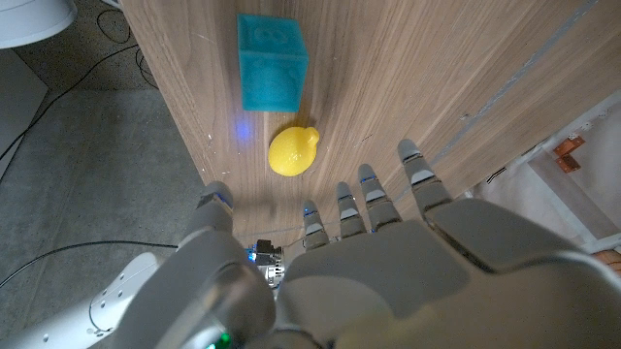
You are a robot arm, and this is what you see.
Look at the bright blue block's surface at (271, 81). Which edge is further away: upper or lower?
the lower edge
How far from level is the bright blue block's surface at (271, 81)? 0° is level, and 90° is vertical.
5 deg
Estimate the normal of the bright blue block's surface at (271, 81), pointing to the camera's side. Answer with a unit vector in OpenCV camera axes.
[0.15, 0.80, -0.58]
